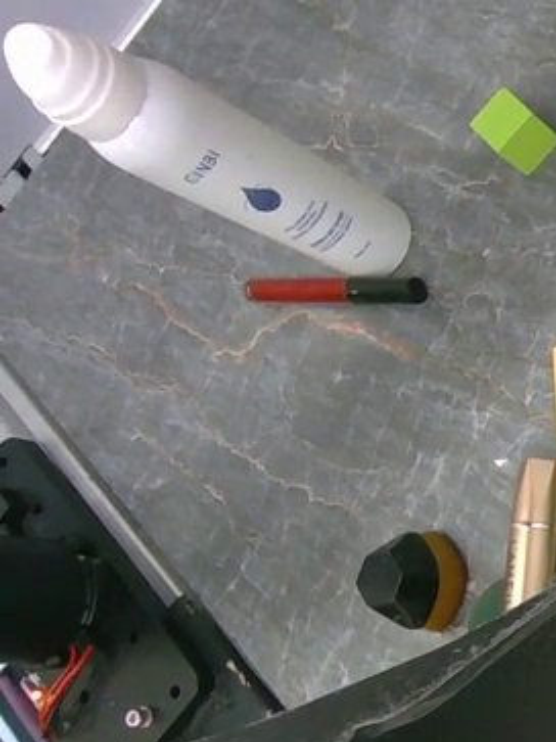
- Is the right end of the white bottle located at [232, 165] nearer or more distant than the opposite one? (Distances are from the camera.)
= More distant.
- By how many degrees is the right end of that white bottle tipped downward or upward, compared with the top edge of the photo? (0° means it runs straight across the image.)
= 29° down.
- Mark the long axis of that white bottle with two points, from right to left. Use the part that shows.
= [403, 258] and [4, 39]
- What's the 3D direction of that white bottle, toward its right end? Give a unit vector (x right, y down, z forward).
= (0.75, 0.27, 0.61)
